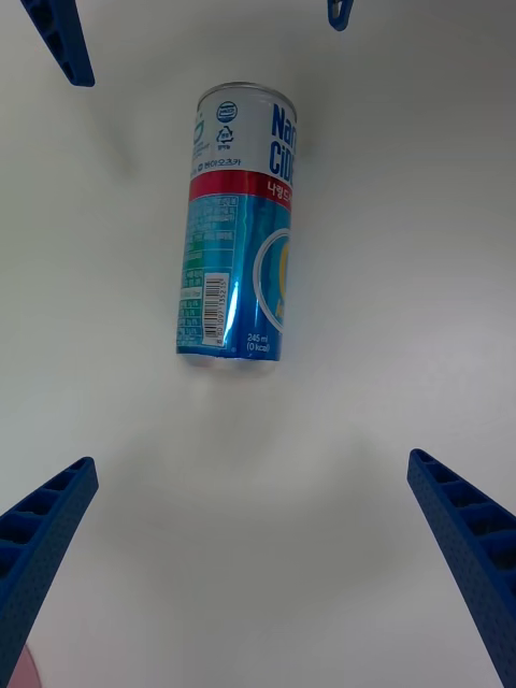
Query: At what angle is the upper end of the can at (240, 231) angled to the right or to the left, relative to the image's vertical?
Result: 3° right.
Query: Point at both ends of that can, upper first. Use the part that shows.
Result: (248, 82) and (233, 359)
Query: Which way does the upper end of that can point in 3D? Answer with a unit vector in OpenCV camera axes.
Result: [0.05, -1.00, 0.03]
